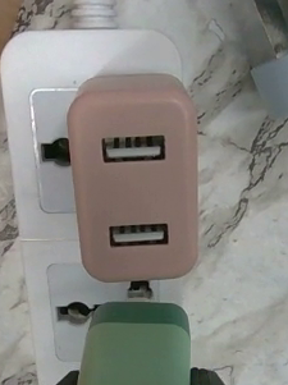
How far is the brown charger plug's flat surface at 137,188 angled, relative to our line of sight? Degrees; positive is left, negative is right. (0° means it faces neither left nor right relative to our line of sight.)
-1
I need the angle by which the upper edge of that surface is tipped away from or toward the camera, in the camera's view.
toward the camera by 13 deg
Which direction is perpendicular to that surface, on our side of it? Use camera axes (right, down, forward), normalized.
x=0.02, y=0.23, z=-0.97
